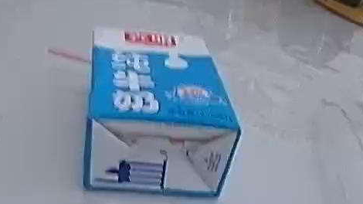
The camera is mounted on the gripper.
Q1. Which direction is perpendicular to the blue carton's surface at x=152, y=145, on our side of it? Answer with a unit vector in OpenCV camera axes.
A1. (0.11, 0.48, -0.87)

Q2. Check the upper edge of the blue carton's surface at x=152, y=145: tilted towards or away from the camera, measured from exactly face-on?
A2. Towards

